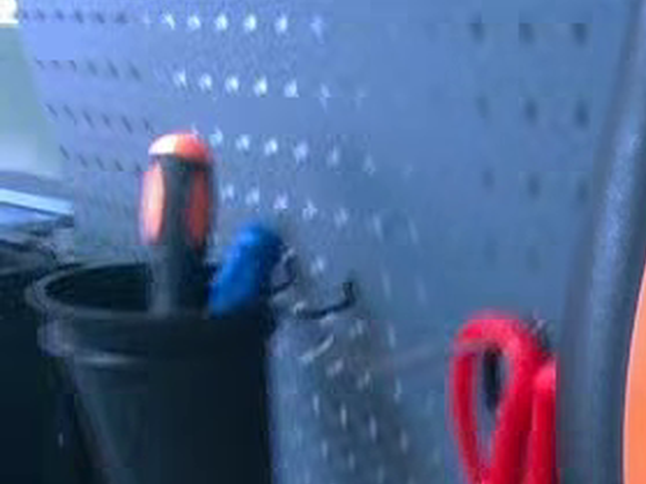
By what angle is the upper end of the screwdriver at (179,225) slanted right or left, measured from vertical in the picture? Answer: 3° right.
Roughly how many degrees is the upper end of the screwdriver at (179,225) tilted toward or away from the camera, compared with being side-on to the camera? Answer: 7° away.
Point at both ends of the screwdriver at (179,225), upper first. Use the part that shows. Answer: (183,132) and (175,315)
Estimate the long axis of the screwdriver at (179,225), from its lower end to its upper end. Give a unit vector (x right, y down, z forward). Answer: x=0.11, y=-0.99, z=0.13
